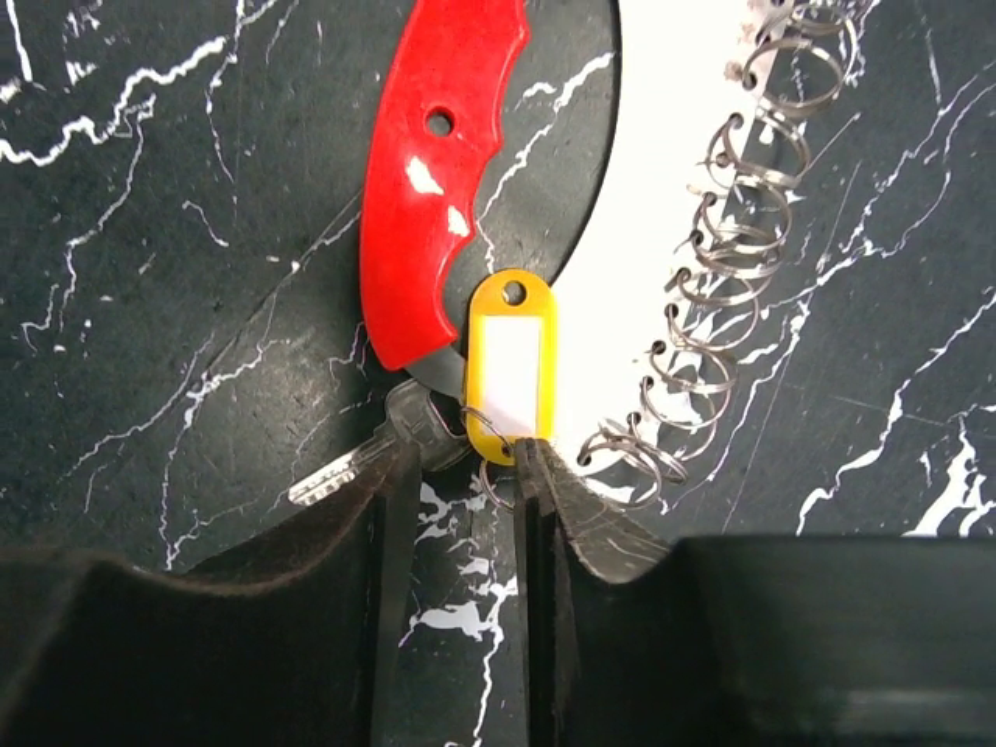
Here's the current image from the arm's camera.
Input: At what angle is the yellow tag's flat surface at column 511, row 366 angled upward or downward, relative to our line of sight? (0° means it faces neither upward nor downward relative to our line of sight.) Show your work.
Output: Normal (right, down, forward): x=0.11, y=0.14, z=-0.98
Result: 8° down
